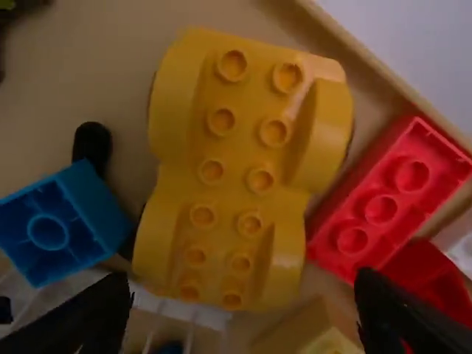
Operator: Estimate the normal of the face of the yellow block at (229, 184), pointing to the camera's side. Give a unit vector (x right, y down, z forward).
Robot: (0.00, 0.30, -0.95)
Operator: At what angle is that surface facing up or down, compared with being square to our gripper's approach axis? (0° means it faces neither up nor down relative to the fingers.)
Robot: Up by 8 deg.
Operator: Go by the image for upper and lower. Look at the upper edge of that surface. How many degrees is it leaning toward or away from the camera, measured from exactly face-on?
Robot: Toward the camera by 19 deg.
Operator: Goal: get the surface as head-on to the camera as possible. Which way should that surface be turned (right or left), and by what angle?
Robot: Turn it right by 2 deg.
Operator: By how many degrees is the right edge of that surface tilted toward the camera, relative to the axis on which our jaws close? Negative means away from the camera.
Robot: -1
